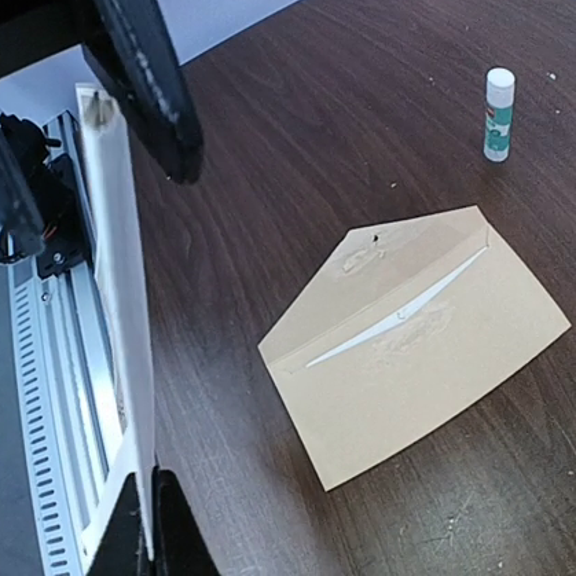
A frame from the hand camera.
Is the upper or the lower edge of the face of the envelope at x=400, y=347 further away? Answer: Upper
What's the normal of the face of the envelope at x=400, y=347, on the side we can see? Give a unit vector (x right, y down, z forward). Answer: [-0.21, -0.44, -0.87]
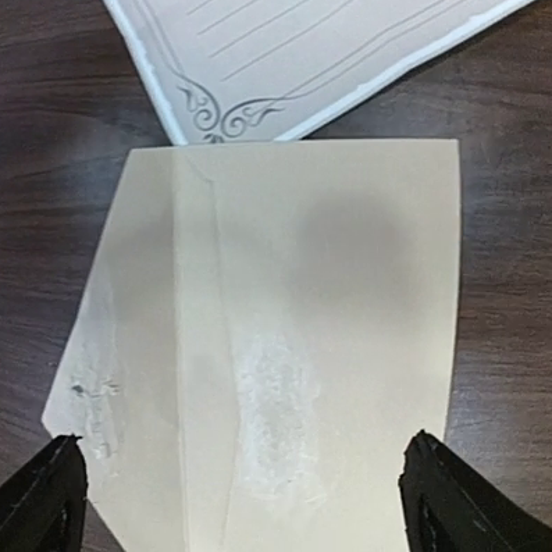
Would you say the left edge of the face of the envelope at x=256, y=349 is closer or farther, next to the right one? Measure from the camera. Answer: Farther
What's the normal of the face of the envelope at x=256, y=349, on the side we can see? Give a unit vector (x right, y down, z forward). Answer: [-0.22, 0.12, -0.97]
